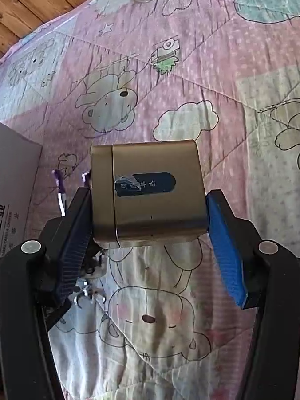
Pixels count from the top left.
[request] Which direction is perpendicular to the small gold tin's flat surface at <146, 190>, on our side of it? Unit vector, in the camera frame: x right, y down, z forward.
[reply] x=0.07, y=-0.33, z=-0.94
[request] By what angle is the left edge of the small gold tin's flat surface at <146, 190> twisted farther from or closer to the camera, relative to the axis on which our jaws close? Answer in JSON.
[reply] {"direction": "closer", "degrees": 4}
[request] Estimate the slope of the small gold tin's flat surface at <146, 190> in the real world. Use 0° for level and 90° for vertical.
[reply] 36 degrees
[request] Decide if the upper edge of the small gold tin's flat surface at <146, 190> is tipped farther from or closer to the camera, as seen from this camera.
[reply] Farther
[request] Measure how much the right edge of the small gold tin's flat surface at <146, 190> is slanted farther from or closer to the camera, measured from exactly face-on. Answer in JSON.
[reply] {"direction": "farther", "degrees": 4}
